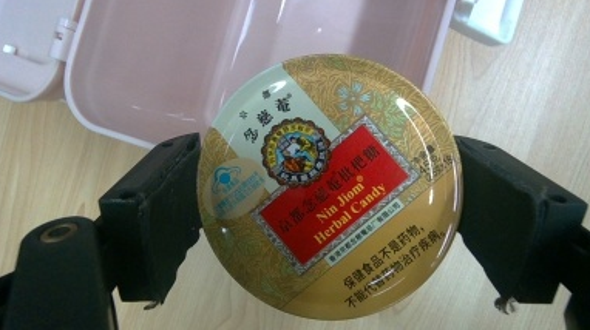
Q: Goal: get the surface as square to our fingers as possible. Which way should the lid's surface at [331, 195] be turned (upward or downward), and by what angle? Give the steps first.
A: Normal (right, down, forward): [-0.09, 0.15, -0.98]
Fingers: [-0.01, -0.36, 0.93]
Result: Turn it 12 degrees downward
